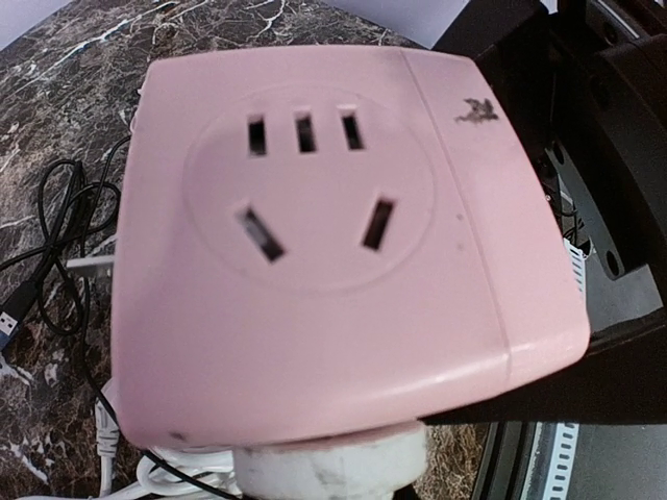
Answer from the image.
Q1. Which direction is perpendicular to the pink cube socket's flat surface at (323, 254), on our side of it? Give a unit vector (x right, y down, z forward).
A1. [0.11, -0.40, -0.91]

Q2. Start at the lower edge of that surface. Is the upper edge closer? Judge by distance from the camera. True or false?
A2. false

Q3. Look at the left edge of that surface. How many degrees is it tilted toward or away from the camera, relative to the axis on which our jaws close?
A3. toward by 6°

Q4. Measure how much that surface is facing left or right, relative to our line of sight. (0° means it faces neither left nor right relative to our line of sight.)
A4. right by 5°

